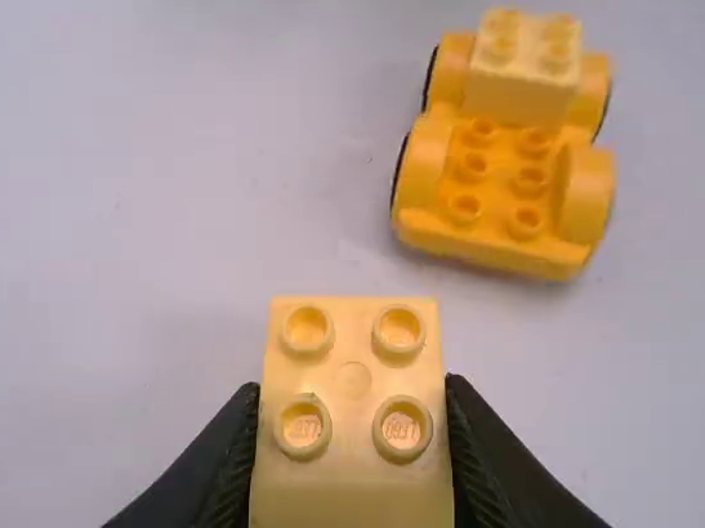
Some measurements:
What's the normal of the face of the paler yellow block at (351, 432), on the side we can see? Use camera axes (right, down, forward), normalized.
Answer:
x=0.00, y=-0.44, z=-0.90
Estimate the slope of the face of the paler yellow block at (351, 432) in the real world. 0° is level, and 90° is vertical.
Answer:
6 degrees
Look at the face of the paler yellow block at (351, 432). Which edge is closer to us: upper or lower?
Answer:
The lower edge
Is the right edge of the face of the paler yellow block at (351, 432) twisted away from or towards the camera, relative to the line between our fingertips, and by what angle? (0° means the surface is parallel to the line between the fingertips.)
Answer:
0 degrees
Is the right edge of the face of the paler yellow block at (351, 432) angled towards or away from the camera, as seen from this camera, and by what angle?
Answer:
0 degrees
